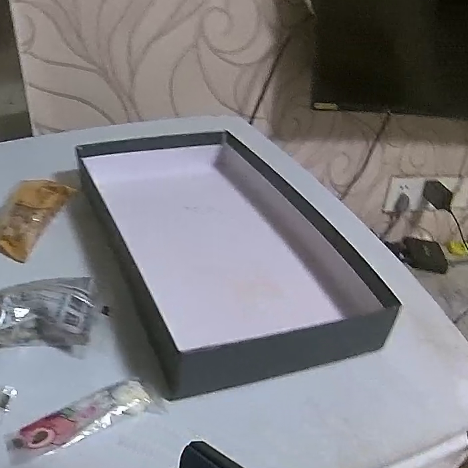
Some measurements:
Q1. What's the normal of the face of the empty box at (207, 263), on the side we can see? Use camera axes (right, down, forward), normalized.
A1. x=0.12, y=-0.82, z=-0.55

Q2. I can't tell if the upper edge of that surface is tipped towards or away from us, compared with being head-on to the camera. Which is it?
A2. Away

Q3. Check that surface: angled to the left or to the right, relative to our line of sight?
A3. Right

